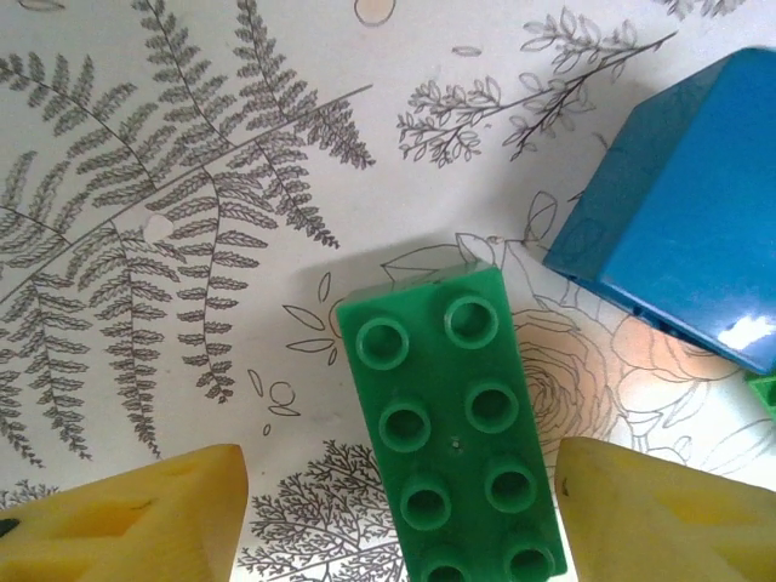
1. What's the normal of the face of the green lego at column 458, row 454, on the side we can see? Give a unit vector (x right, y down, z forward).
x=-0.06, y=0.11, z=-0.99
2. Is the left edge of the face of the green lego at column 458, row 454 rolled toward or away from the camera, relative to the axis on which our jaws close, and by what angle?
2° away.
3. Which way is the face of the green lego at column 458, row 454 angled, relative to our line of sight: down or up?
Down.
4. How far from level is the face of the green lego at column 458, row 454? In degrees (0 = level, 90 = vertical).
1°.
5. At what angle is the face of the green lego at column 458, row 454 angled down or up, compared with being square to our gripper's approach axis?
20° up.
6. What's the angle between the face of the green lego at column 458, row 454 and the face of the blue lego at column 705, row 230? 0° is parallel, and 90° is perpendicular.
2°.
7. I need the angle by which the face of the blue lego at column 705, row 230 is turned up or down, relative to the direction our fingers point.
19° up.
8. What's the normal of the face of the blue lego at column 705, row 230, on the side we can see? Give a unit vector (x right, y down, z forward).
x=-0.08, y=0.13, z=-0.99
